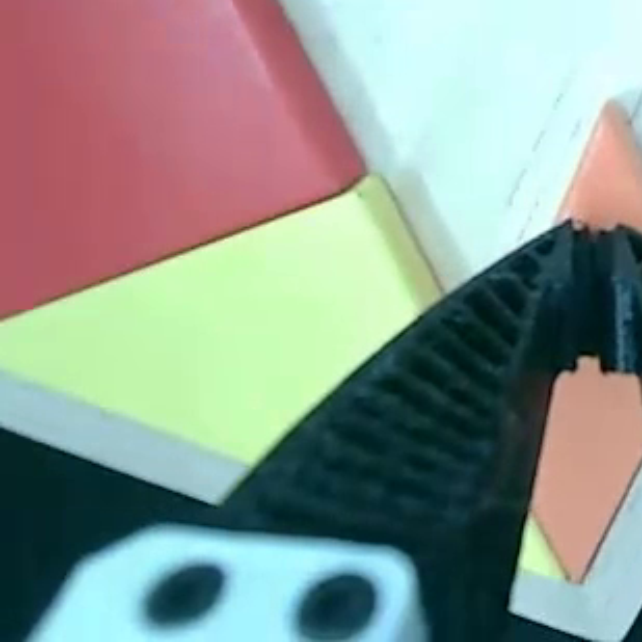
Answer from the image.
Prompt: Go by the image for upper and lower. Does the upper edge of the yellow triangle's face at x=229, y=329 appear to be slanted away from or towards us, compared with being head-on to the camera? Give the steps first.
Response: Normal (right, down, forward): [-0.32, 0.50, -0.81]
Result: Towards

